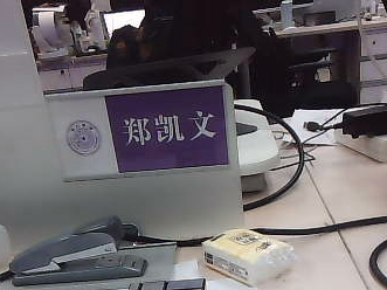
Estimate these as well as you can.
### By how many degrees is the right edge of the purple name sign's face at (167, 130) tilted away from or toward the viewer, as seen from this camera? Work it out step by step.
Normal (right, down, forward): x=-0.05, y=0.26, z=-0.96
Result: 6° toward

